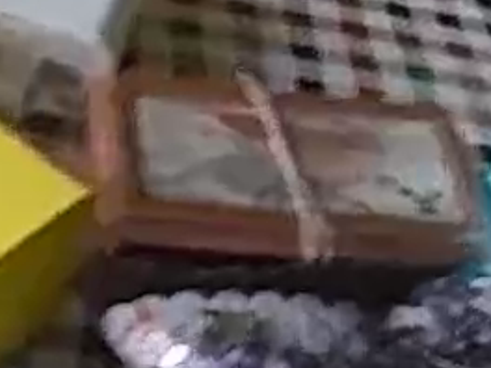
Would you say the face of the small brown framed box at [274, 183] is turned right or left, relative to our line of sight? Right
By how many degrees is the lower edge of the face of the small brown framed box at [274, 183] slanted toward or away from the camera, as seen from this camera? 47 degrees toward the camera
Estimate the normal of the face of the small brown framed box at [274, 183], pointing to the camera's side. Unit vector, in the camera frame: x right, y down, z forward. [0.26, -0.70, -0.66]
